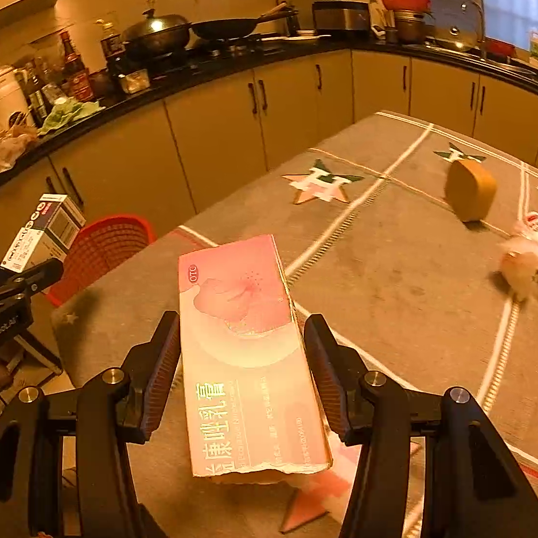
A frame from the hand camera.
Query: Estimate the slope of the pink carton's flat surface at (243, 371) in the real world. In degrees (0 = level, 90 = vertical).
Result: 4°.
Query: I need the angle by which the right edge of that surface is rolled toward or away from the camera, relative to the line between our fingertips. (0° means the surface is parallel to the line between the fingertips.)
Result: Toward by 8°.
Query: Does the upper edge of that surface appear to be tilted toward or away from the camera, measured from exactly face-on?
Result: Away.
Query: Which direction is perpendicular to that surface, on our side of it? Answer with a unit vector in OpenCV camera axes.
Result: [-0.06, -0.61, -0.79]
